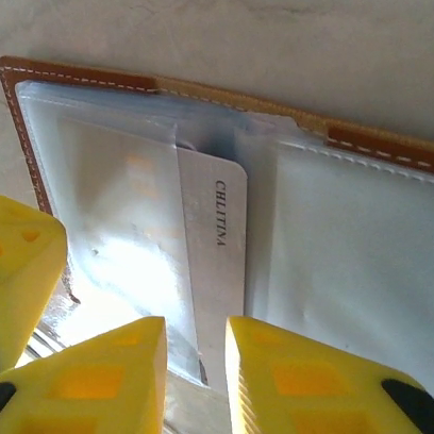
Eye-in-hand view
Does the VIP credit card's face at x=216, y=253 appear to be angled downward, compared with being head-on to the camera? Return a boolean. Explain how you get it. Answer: Normal (right, down, forward): x=-0.48, y=0.54, z=-0.69
Result: true
